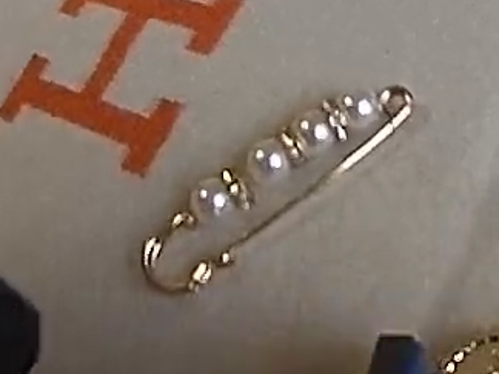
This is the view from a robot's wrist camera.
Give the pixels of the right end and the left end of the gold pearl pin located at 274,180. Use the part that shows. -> 406,85 and 143,277
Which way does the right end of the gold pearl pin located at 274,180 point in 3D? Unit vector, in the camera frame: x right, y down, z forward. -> [0.81, -0.59, 0.02]
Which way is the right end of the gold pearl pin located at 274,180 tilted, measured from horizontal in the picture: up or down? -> Up.
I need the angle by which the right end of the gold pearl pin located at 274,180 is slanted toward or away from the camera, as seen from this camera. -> Away by 3°.
